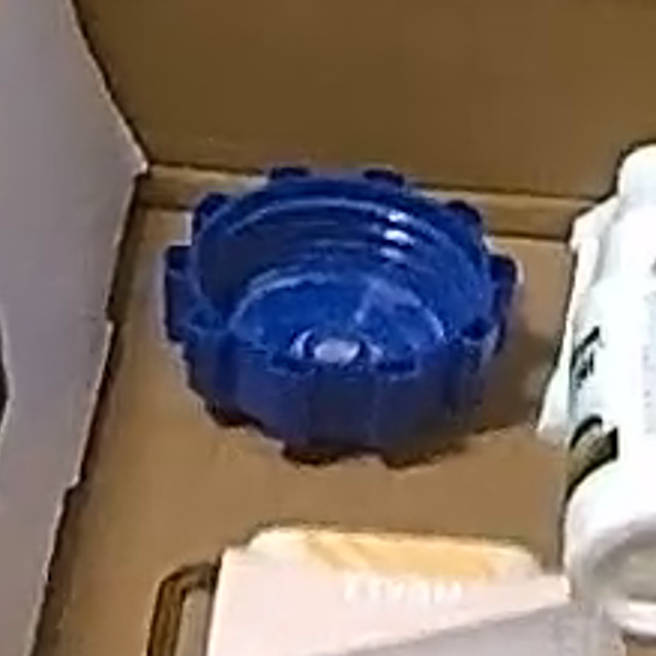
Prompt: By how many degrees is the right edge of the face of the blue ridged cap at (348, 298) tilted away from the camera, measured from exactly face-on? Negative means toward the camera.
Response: 4

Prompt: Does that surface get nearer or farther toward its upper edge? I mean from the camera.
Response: farther

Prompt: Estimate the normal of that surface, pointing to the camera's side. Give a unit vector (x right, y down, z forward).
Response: (0.04, -0.73, -0.69)

